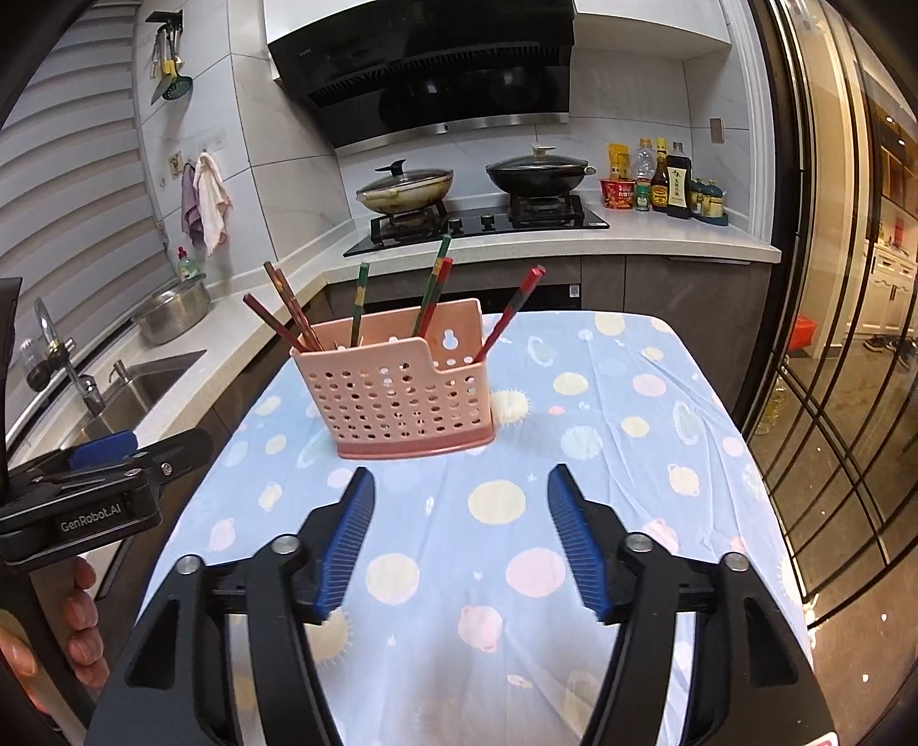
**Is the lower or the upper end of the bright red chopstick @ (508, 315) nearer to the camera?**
upper

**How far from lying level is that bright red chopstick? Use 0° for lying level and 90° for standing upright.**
55 degrees

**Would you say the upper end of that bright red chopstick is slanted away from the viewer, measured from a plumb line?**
no

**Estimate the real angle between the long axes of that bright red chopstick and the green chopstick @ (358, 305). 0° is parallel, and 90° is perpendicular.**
7 degrees

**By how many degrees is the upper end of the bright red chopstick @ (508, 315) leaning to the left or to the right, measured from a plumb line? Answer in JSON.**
{"direction": "right", "degrees": 30}

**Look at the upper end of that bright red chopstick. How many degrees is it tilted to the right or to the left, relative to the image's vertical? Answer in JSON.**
{"direction": "right", "degrees": 35}

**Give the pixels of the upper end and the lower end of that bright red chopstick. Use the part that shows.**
(541, 266) and (474, 364)

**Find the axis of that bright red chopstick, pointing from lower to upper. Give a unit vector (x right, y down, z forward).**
(0.34, -0.52, -0.79)

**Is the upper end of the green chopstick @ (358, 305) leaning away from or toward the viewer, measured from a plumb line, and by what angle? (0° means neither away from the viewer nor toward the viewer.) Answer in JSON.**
{"direction": "toward", "degrees": 23}

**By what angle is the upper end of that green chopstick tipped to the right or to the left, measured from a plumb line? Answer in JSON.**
{"direction": "right", "degrees": 20}

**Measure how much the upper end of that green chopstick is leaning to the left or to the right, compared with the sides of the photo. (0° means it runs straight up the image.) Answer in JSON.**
{"direction": "right", "degrees": 8}

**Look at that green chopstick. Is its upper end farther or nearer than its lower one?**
nearer

